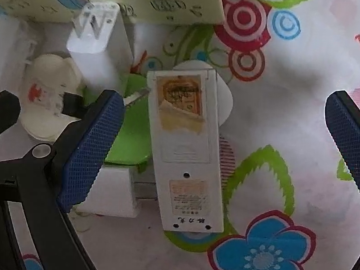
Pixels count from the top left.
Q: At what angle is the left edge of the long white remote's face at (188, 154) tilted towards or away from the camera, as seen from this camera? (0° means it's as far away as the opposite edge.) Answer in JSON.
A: {"direction": "away", "degrees": 10}
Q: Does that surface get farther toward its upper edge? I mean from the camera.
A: no
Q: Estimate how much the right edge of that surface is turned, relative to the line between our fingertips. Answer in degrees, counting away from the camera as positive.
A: -3
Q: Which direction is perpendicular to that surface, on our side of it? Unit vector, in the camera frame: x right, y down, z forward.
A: [-0.20, 0.29, -0.94]
